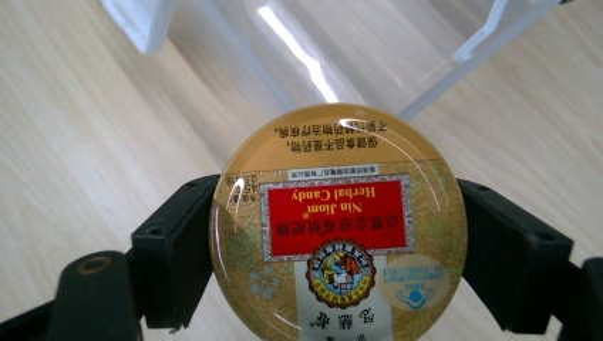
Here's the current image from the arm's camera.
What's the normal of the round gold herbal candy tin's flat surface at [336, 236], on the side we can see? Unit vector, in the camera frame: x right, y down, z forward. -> [-0.02, -0.08, -1.00]
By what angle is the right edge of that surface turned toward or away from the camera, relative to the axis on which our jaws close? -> 2° toward
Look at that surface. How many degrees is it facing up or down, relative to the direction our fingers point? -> 22° up
